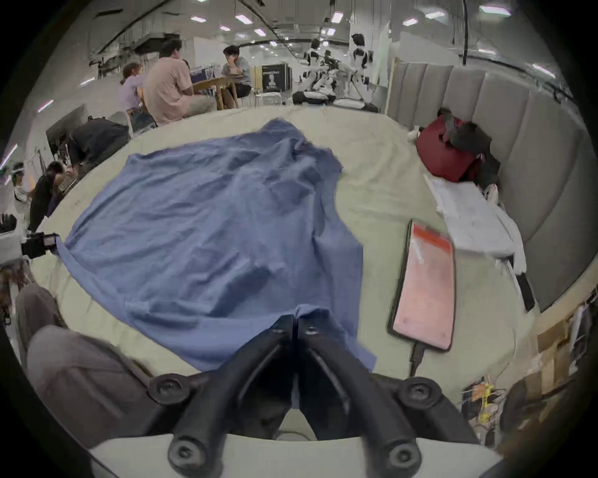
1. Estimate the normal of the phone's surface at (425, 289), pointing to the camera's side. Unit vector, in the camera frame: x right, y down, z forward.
[0.01, -0.63, -0.78]
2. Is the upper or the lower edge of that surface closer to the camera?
lower
